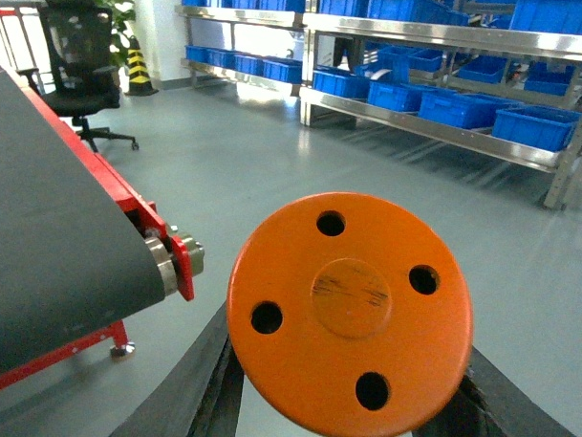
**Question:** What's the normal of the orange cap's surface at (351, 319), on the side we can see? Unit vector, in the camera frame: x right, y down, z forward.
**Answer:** x=-0.03, y=-0.24, z=-0.97

